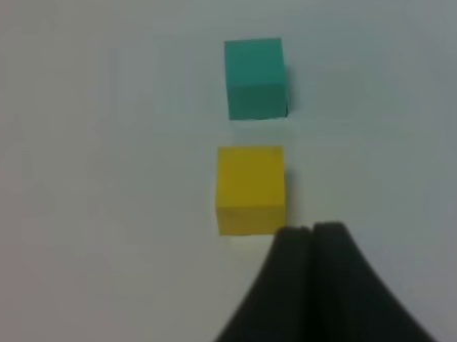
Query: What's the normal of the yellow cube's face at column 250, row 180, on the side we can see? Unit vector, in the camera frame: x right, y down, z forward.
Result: x=-0.03, y=-0.49, z=-0.87
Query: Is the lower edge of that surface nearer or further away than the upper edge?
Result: Nearer
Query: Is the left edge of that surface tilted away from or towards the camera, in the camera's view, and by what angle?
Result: 0 deg
